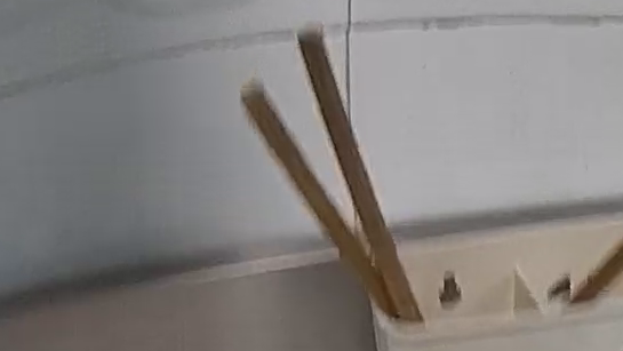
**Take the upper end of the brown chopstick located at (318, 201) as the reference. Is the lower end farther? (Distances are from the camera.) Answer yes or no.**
Yes

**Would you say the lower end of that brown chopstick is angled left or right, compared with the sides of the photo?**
Right

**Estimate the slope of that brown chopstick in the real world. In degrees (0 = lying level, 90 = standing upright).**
64 degrees

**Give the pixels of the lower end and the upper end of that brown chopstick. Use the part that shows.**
(397, 314) and (244, 85)

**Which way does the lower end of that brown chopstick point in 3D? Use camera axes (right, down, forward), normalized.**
(0.52, 0.76, 0.40)

